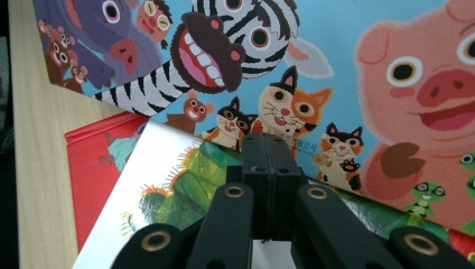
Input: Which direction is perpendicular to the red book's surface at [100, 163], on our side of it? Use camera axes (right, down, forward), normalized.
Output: [-0.03, -0.52, -0.85]
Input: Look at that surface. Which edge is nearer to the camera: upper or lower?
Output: Lower.
